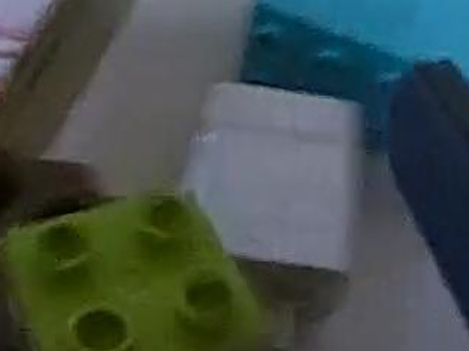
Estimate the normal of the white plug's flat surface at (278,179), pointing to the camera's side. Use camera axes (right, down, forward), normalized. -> (0.13, -0.62, -0.78)
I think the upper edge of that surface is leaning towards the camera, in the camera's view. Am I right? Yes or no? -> No
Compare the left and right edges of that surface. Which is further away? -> The right edge
